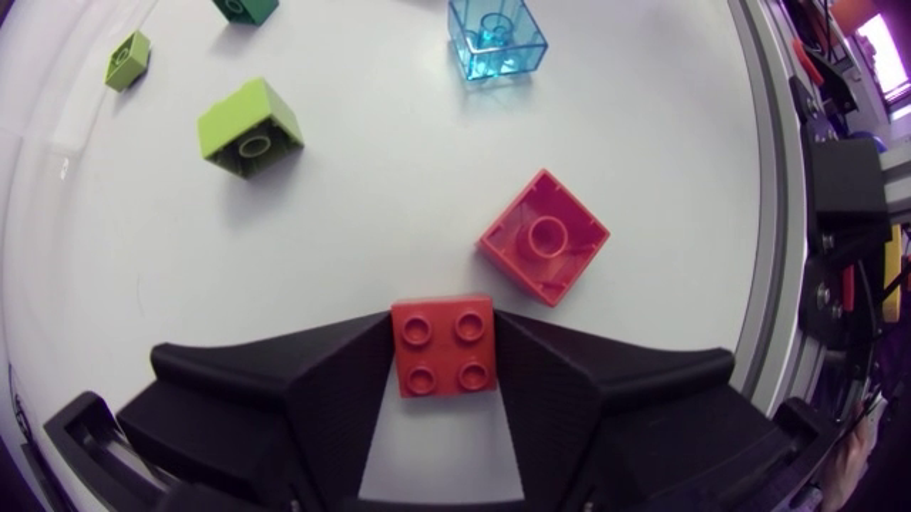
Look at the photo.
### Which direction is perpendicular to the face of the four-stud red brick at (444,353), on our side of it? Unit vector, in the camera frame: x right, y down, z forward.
x=0.06, y=-0.02, z=-1.00

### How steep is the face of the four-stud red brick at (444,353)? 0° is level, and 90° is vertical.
1 degree

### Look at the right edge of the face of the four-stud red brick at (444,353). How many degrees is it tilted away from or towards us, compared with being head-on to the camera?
2 degrees away

